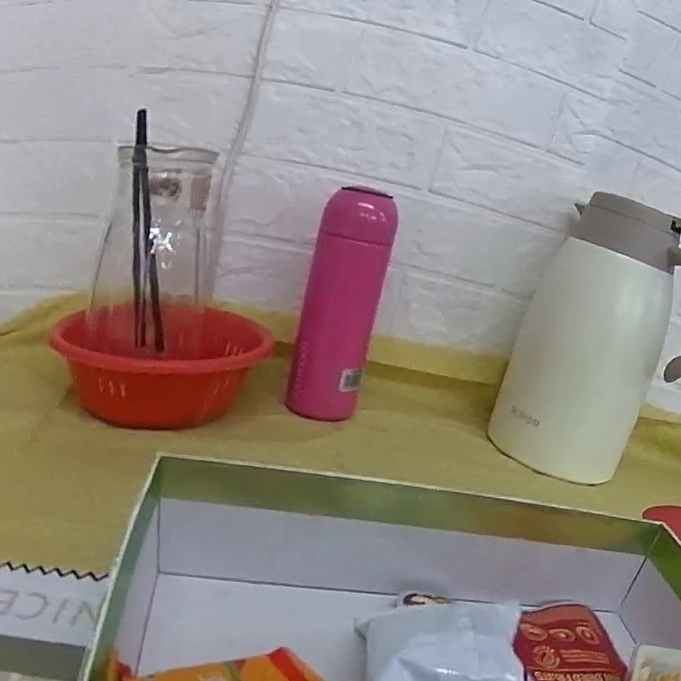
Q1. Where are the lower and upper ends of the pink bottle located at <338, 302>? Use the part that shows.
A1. <319, 419> and <361, 186>

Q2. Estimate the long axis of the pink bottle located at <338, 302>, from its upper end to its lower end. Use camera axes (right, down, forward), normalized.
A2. (-0.16, 0.96, 0.22)

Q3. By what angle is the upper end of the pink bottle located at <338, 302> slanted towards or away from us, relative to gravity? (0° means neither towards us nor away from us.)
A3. 2° away from us.

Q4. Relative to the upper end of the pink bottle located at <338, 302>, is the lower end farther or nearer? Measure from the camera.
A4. Farther.

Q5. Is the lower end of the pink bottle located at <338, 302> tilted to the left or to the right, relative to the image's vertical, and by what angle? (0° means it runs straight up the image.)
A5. 10° to the left.

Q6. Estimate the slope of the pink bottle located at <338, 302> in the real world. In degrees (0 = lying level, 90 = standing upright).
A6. 86°.

